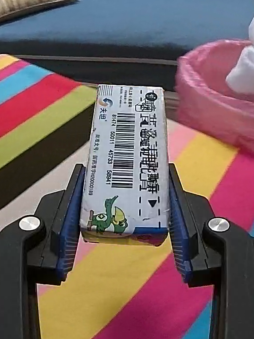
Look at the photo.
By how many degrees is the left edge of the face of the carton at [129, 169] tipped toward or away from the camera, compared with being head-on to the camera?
3° toward
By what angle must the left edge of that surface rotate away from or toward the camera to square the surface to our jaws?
turn it 1° away from the camera
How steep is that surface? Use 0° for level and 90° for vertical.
16°
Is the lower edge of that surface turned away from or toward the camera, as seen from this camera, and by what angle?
28° toward
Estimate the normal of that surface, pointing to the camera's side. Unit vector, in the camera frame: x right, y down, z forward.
x=0.04, y=-0.47, z=-0.88
